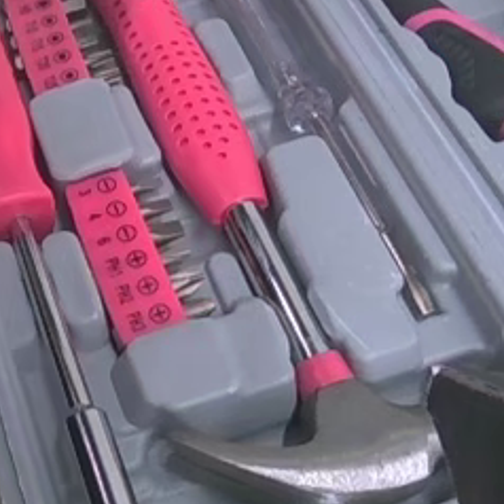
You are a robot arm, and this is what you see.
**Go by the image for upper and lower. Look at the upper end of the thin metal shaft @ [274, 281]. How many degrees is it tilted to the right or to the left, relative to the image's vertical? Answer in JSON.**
{"direction": "left", "degrees": 30}

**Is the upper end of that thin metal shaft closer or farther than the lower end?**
farther

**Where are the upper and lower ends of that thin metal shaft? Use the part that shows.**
[232, 207] and [317, 355]

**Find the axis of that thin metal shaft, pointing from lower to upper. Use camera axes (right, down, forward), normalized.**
(-0.43, -0.75, 0.51)

